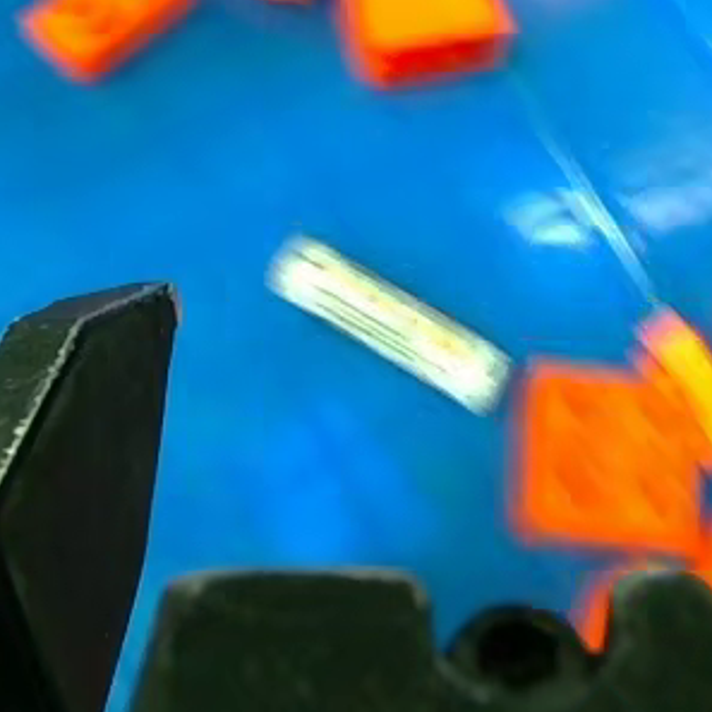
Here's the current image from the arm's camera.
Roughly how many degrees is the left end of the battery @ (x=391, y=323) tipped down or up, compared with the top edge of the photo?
up by 31°
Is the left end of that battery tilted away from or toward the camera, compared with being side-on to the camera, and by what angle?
away from the camera by 3°
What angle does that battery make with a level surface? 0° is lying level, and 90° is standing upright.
1°
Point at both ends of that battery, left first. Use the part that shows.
(x=277, y=254) and (x=504, y=391)
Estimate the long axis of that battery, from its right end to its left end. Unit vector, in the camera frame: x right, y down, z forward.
(-0.85, -0.52, 0.06)
